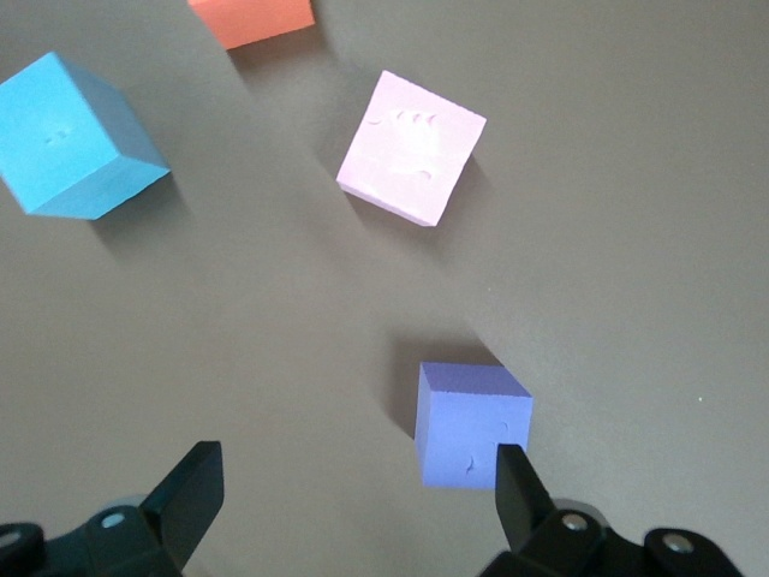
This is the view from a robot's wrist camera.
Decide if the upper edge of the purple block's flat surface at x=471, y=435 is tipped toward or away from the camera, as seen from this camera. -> toward
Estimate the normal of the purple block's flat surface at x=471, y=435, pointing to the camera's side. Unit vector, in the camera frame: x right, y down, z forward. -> x=0.01, y=0.12, z=-0.99
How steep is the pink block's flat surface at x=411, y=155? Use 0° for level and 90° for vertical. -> 0 degrees
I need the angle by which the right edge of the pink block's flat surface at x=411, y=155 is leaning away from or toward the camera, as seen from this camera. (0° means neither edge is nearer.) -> 4 degrees away
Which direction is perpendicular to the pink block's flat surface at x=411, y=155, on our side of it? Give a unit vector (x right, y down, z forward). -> x=0.02, y=0.14, z=-0.99
